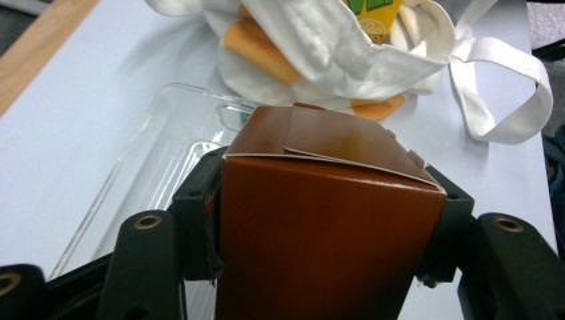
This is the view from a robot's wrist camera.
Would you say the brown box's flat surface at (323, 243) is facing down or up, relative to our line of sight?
Down.
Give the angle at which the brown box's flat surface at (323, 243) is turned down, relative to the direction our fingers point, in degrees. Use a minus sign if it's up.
1
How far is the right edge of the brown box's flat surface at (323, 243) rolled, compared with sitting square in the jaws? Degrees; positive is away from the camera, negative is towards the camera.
-3
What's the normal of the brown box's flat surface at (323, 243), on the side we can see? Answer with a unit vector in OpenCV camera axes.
x=-0.06, y=0.32, z=-0.95
